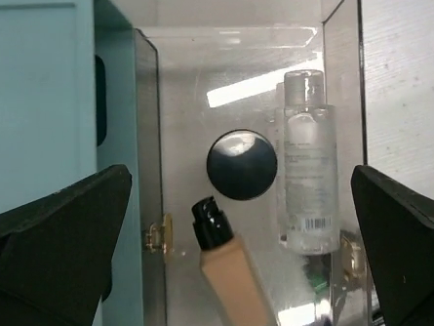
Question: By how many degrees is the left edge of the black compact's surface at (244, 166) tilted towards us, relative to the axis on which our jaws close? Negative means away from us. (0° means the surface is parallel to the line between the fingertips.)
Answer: 4

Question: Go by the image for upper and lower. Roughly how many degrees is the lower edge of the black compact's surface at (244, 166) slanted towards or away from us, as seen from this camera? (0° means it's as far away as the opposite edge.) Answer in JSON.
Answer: {"direction": "away", "degrees": 4}

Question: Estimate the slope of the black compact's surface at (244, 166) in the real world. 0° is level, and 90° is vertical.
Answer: 2°

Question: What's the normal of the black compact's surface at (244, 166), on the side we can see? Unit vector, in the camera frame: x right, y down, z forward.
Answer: [-0.05, 0.06, -1.00]

